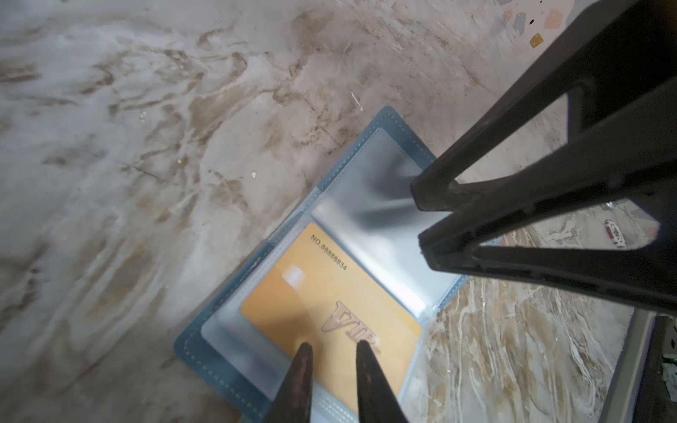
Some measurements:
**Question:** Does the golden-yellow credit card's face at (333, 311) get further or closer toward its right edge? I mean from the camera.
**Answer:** further

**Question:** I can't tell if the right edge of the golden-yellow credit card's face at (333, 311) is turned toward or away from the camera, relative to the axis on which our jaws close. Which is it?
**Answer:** away

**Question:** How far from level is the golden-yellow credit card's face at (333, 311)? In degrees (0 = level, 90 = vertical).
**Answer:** 2°

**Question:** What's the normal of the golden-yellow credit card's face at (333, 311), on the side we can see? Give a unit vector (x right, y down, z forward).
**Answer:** (0.42, -0.35, -0.84)

